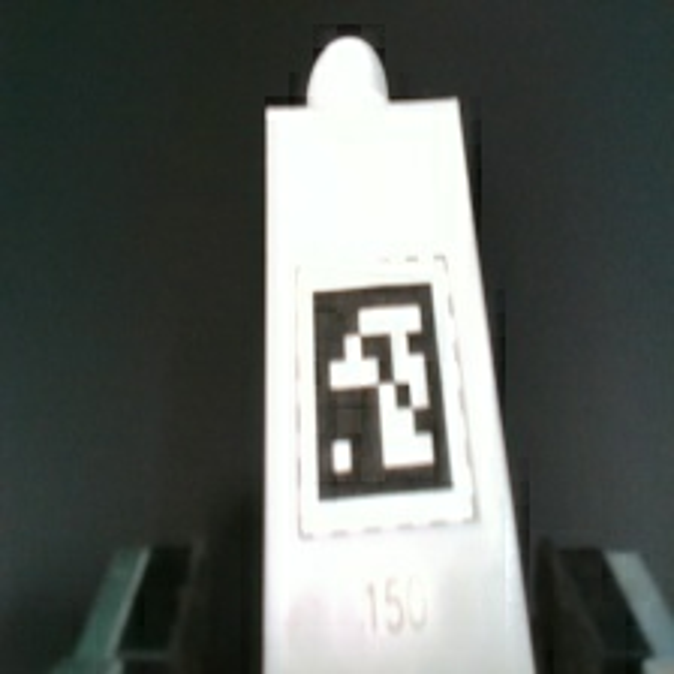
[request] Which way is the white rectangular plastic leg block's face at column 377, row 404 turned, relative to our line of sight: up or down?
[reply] Up.
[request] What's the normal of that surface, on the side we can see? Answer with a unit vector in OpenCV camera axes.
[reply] (0.01, -0.47, -0.88)
